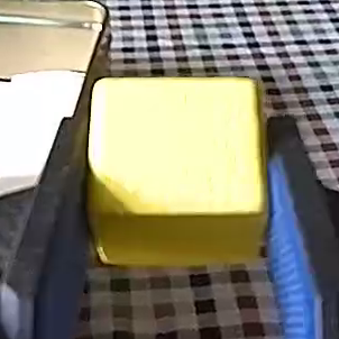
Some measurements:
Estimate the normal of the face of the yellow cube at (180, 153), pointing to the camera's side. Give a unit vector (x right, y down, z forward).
(-0.04, -0.36, -0.93)
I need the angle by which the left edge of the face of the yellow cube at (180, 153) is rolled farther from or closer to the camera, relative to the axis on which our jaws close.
3° farther.
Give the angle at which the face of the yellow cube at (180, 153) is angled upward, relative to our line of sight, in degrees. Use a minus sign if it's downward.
22
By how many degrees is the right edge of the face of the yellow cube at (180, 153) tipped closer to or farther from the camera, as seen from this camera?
2° closer.
